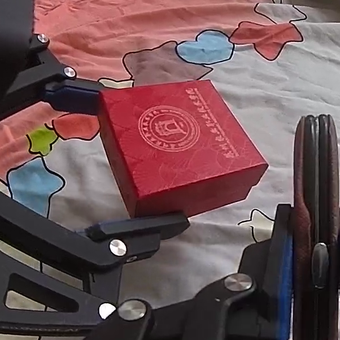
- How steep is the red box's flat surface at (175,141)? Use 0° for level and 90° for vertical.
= 15 degrees
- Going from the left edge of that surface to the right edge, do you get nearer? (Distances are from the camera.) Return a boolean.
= false
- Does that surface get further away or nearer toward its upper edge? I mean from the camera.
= further away
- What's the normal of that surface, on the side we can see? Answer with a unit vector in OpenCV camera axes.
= (0.13, -0.60, -0.79)
